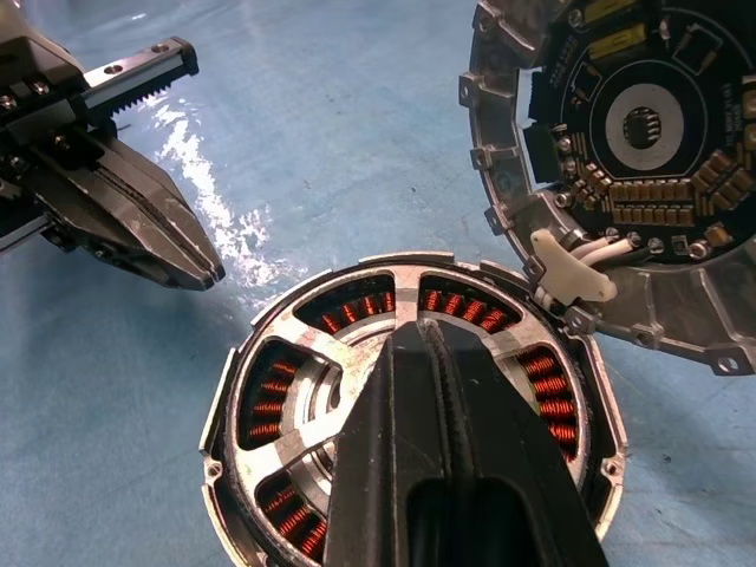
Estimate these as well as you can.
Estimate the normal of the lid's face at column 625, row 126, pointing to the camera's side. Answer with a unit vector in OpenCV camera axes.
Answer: (-0.86, 0.34, -0.39)
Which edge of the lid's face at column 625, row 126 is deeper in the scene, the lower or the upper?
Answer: lower
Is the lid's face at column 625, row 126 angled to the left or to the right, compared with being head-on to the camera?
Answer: left
